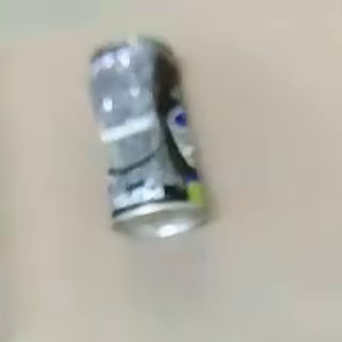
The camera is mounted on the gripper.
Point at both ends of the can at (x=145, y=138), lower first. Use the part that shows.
(x=164, y=237) and (x=125, y=40)
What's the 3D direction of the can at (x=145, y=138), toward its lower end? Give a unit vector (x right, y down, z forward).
(0.18, 0.90, -0.39)
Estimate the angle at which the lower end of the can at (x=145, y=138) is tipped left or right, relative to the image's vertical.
11 deg right.
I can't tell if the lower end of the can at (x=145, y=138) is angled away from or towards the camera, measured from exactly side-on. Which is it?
Towards.
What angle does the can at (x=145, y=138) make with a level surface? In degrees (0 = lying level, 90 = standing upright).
0 deg.
